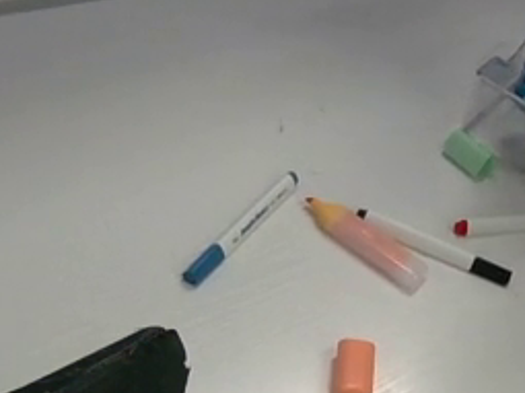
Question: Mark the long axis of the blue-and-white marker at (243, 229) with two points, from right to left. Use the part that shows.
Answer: (297, 175) and (187, 283)

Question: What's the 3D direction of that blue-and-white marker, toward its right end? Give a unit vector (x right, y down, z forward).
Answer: [0.53, -0.52, 0.67]

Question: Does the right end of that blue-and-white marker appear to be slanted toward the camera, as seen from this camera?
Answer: No.

